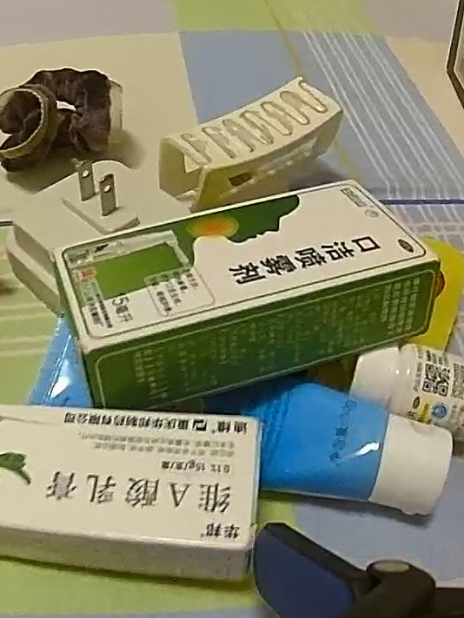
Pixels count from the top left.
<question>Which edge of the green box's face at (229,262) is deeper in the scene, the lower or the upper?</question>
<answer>the upper edge</answer>
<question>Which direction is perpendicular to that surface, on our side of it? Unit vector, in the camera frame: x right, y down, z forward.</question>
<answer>(-0.01, -0.76, -0.65)</answer>
